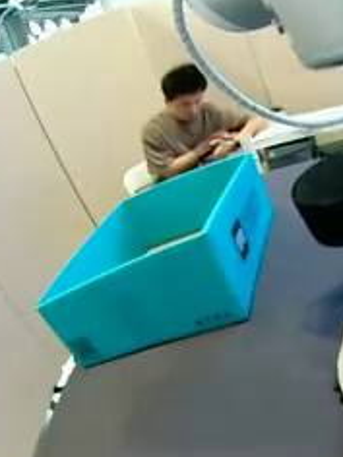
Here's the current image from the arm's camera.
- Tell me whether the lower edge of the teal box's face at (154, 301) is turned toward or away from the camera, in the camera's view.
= Away from the camera
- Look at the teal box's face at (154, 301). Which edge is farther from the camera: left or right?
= The left edge
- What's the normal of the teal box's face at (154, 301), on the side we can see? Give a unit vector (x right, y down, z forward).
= x=-0.25, y=0.46, z=-0.85
